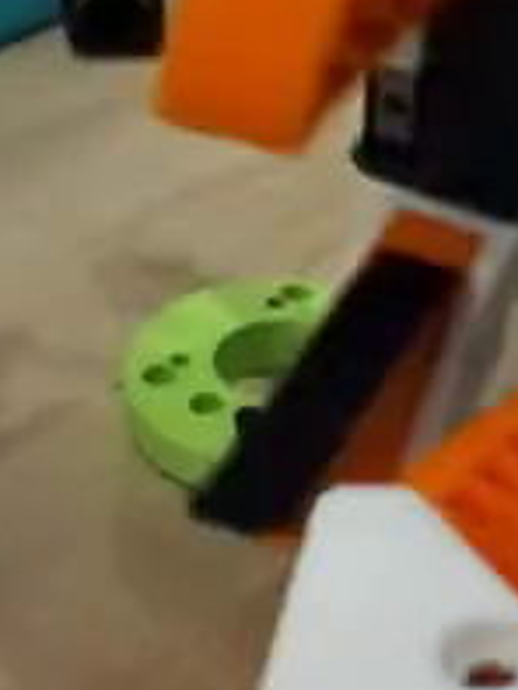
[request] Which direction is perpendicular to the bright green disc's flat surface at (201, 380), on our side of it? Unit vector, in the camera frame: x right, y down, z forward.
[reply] (-0.02, -0.78, -0.63)
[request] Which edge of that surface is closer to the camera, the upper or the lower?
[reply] lower
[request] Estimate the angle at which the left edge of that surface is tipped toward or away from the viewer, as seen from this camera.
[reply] away by 5 degrees
